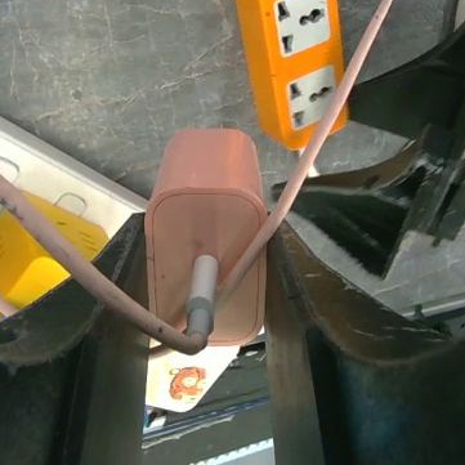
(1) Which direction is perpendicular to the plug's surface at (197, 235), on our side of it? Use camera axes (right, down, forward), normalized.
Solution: x=0.04, y=0.39, z=-0.92
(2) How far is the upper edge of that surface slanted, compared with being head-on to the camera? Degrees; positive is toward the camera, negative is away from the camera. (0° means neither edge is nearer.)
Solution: 23
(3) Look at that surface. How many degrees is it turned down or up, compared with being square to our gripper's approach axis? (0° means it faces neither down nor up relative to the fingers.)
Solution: up by 35 deg
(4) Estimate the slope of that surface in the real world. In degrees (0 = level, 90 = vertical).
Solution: 28 deg
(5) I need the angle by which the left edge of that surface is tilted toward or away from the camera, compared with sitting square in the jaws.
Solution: toward by 1 deg
